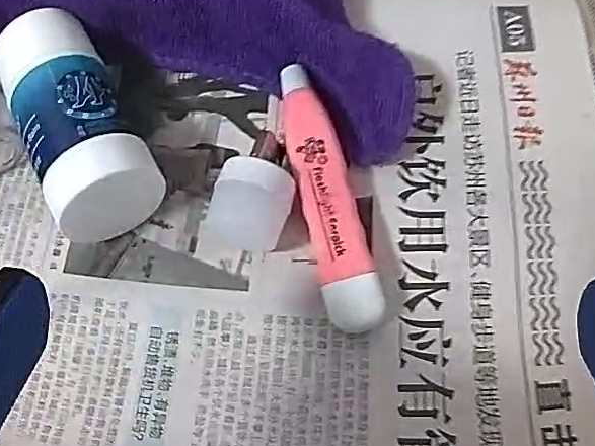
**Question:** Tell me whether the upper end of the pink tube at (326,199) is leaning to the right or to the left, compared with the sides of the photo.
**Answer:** left

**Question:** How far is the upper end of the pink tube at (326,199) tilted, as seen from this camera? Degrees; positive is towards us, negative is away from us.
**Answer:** -22

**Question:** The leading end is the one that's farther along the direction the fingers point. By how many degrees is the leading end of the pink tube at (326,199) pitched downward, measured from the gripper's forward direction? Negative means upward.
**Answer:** -43

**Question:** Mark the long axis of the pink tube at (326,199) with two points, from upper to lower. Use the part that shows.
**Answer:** (289,66) and (364,332)

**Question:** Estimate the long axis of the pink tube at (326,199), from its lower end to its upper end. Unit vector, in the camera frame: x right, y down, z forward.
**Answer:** [-0.23, -0.91, 0.34]

